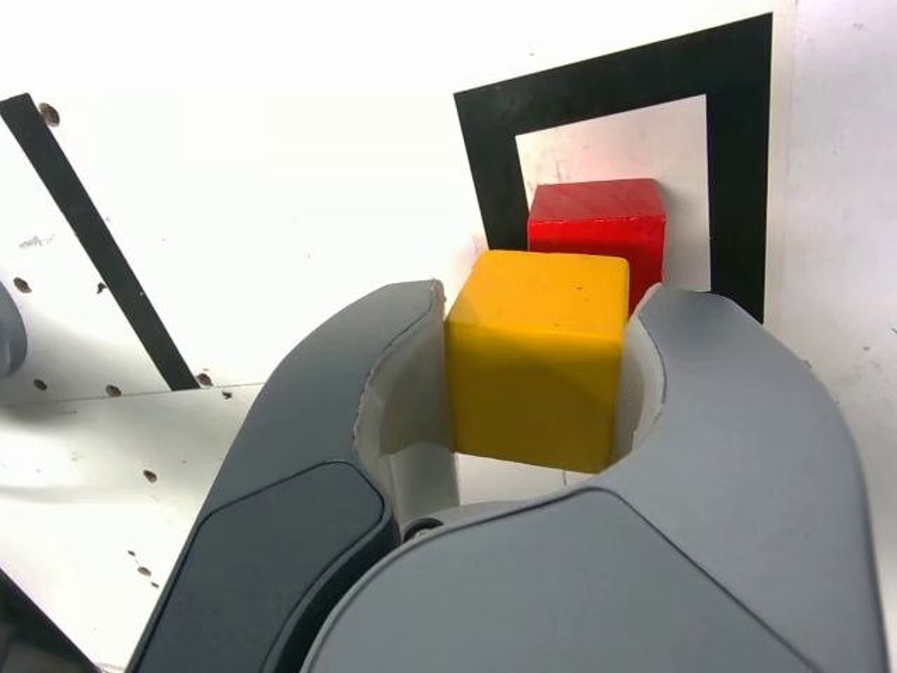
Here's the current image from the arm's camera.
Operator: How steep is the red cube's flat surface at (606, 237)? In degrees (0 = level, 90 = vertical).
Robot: 4°
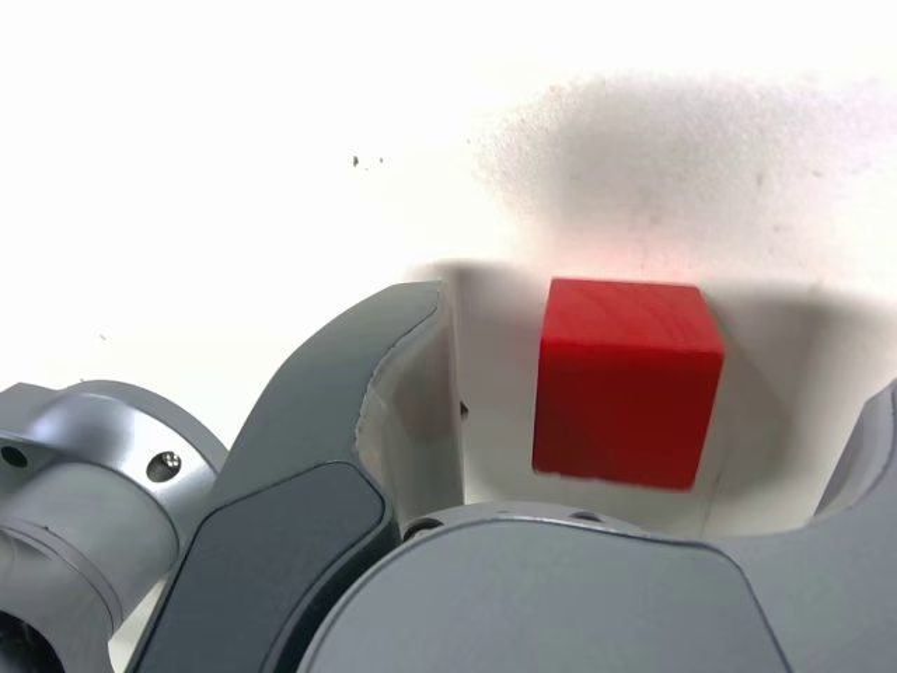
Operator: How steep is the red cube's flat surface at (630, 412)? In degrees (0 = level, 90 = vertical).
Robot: 8°
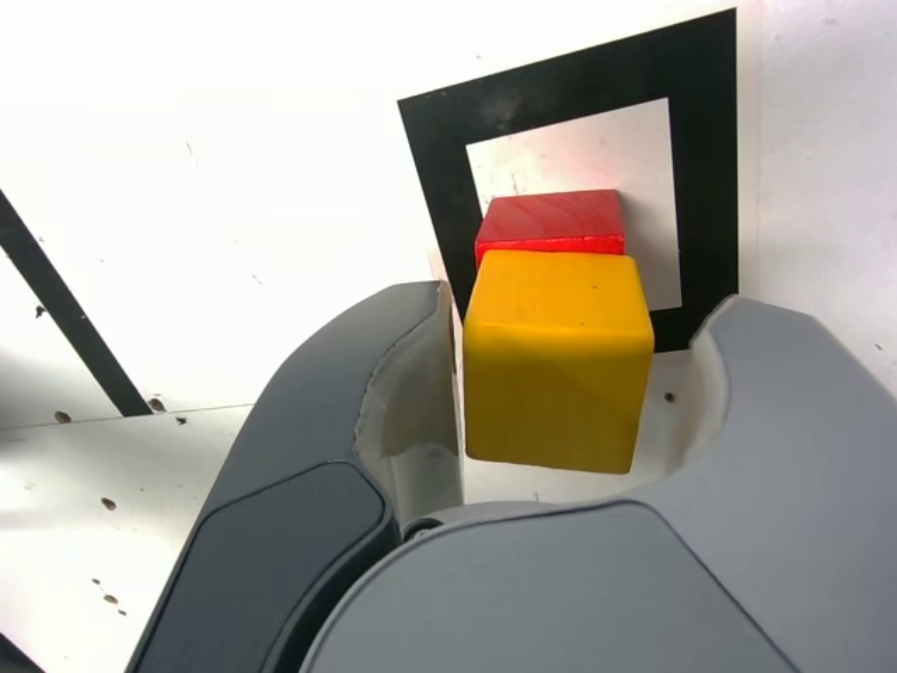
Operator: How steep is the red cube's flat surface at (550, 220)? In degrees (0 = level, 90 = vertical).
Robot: 89°
